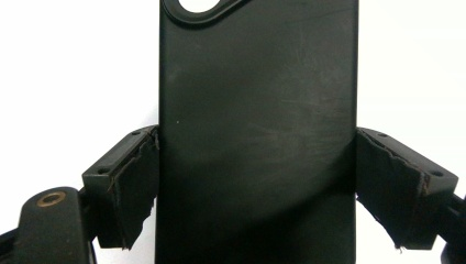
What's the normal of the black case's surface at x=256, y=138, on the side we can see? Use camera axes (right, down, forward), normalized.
(0.01, 0.07, -1.00)
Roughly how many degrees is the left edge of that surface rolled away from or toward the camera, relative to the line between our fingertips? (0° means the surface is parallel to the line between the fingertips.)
0 degrees
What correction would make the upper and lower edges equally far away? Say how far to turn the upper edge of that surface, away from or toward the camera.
Turn it 6 degrees away from the camera
